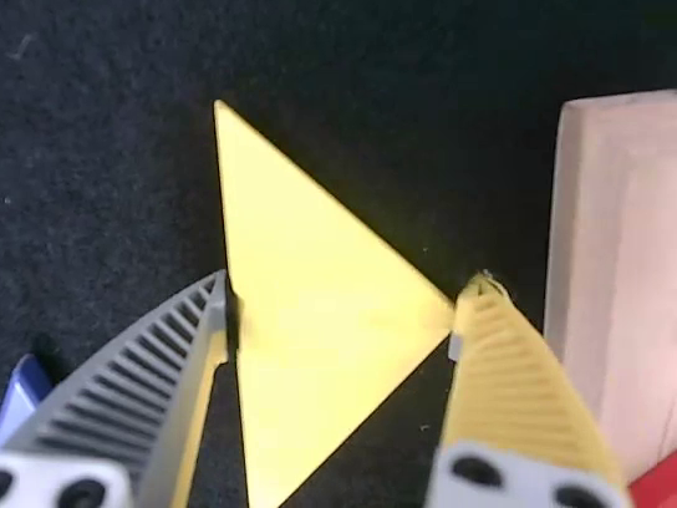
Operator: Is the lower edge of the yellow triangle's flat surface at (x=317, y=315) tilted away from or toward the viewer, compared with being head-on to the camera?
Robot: Away from the viewer
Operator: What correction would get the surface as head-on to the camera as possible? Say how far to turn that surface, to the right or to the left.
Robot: Turn it 2° to the left
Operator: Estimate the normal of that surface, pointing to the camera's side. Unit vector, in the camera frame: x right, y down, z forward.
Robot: [0.07, 0.43, -0.90]
